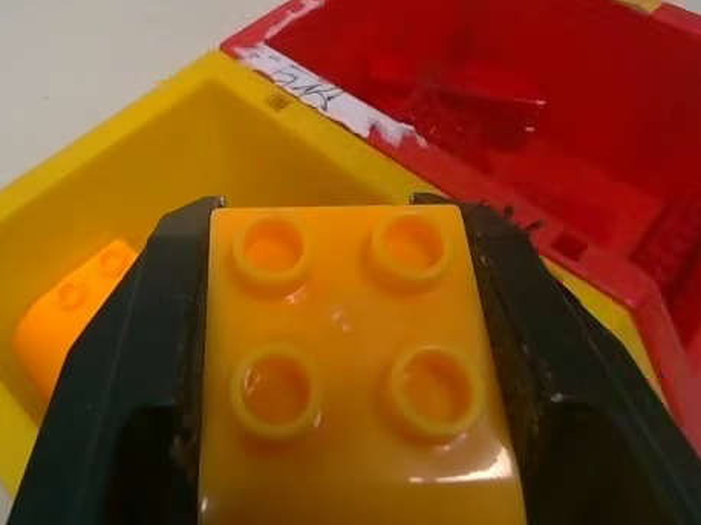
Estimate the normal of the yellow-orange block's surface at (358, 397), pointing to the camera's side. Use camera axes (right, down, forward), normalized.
x=0.09, y=-0.46, z=-0.88

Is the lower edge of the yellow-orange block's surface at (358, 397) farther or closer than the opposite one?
Closer

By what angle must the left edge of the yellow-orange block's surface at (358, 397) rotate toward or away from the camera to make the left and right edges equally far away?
Turn it away from the camera by 6°

